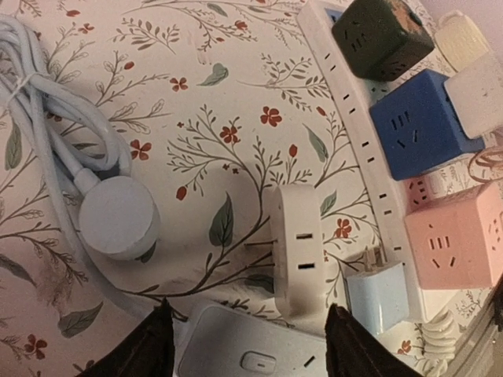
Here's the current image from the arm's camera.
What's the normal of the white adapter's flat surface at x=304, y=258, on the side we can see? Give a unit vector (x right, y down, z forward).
[0.08, -0.24, -0.97]

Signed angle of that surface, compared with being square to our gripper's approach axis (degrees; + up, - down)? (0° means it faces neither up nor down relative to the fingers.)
40

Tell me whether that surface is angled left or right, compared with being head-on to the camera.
Right.

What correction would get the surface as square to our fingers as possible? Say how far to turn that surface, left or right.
Turn it 6° left.

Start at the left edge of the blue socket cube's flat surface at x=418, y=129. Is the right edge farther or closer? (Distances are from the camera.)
Closer.

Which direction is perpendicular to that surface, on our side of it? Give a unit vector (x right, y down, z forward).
[-0.90, 0.15, -0.41]

